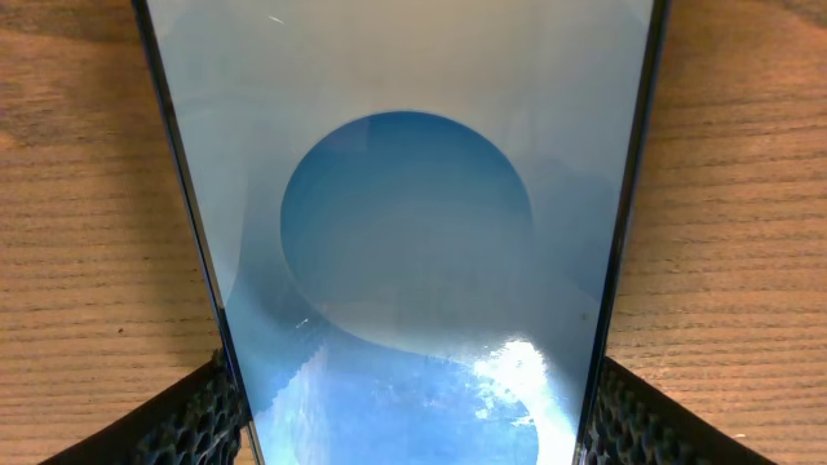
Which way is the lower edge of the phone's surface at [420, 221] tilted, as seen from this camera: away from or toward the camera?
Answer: away
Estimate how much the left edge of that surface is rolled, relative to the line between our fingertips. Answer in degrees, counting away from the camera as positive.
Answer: 1
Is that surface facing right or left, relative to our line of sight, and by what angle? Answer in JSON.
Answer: {"direction": "left", "degrees": 1}
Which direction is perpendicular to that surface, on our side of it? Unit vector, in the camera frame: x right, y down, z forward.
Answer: [-0.03, 0.40, -0.91]
